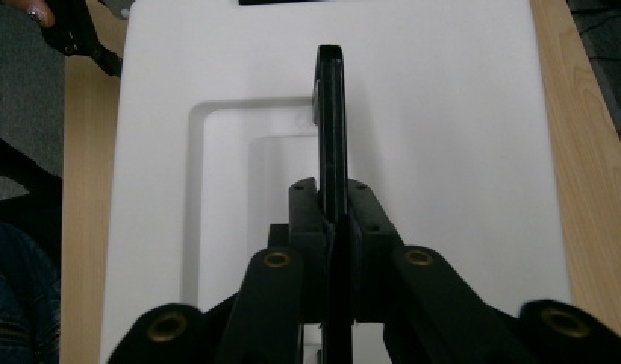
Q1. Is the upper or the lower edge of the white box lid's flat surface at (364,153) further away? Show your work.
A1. Normal (right, down, forward): (0.00, -0.15, -0.99)
Result: Upper

